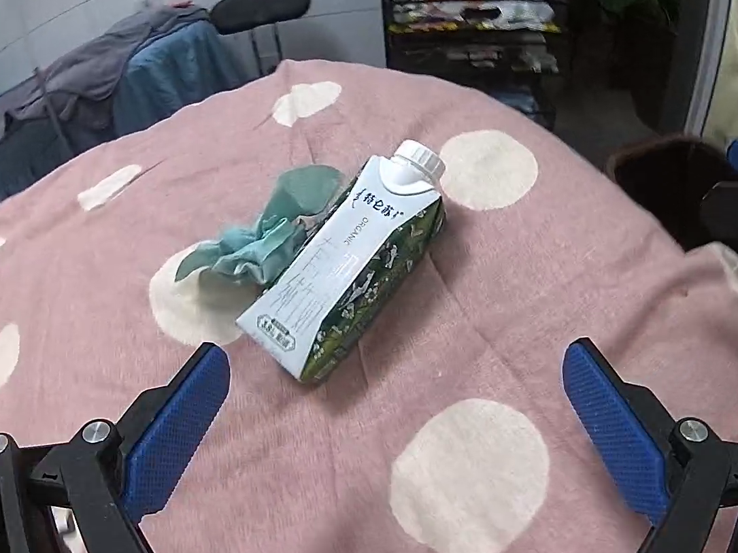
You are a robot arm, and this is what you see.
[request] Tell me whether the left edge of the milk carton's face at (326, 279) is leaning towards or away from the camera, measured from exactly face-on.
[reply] Away.
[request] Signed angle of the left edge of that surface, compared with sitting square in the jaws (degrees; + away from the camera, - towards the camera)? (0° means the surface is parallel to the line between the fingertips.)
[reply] 3
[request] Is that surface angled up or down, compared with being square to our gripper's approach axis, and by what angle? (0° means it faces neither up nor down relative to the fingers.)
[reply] Up by 36°.
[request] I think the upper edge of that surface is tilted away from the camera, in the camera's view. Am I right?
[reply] Yes.
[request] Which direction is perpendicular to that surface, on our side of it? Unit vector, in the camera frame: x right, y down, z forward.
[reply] [-0.09, -0.24, -0.97]
